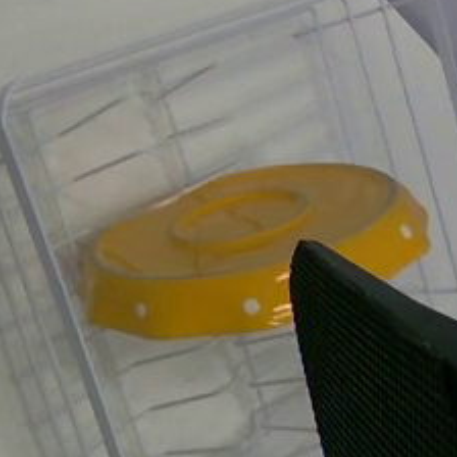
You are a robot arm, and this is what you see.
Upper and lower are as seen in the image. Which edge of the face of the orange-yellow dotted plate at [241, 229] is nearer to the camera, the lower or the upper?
Lower
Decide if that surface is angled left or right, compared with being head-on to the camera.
Left
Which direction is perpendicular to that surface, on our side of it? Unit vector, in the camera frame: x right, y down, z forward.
(-0.20, -0.91, -0.35)
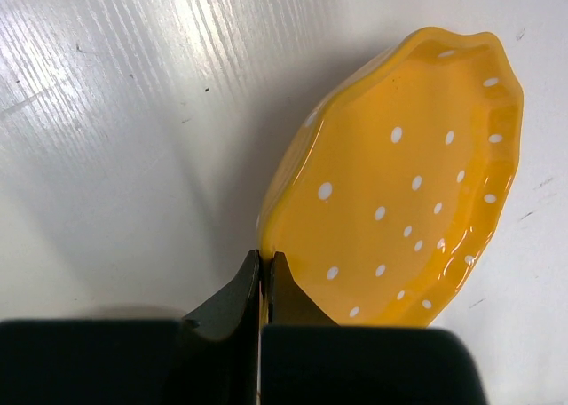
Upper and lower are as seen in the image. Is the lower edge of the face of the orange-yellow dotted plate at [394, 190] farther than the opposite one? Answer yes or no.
Yes
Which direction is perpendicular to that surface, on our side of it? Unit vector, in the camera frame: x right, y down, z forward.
(0.49, 0.35, -0.80)
